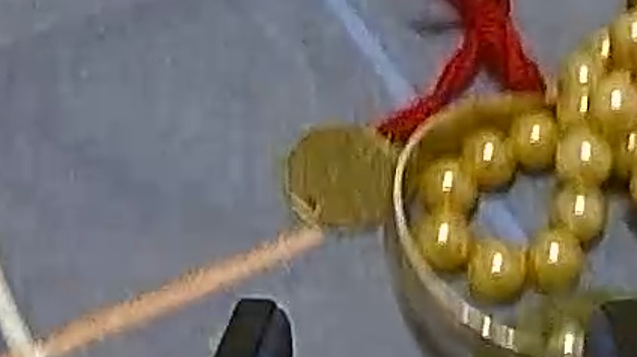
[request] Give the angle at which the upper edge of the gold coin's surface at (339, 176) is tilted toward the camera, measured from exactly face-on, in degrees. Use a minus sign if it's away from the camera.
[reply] -30
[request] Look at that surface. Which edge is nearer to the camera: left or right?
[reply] The left edge.
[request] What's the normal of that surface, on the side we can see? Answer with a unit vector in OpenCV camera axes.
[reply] [0.13, -0.49, -0.86]
